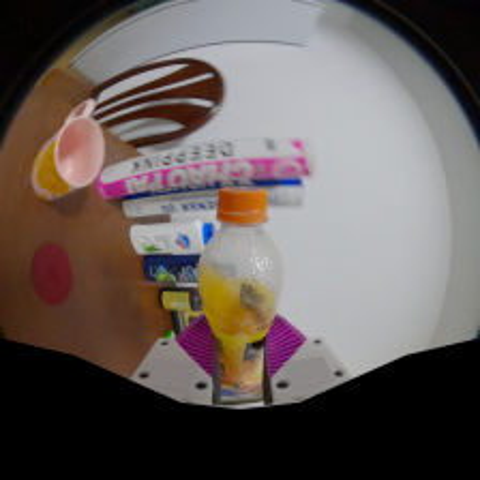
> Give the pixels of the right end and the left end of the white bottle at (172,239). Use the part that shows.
(213,236) and (131,241)
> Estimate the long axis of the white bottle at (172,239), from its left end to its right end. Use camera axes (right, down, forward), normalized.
(1.00, -0.06, -0.03)
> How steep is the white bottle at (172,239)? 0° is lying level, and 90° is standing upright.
89°
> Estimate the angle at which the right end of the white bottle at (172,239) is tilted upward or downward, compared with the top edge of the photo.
4° up
